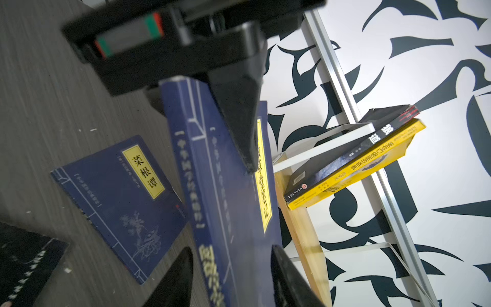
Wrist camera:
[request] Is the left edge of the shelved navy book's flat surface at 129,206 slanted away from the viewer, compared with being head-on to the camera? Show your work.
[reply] Normal (right, down, forward): (0.85, -0.33, -0.40)
Result: no
